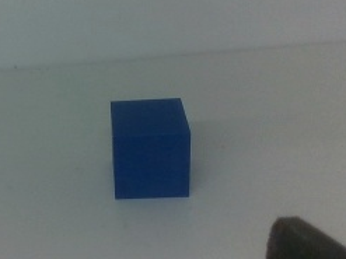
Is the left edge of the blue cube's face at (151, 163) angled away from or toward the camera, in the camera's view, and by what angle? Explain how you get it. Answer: Normal (right, down, forward): x=0.11, y=0.61, z=-0.78
Result: Toward the camera by 6°
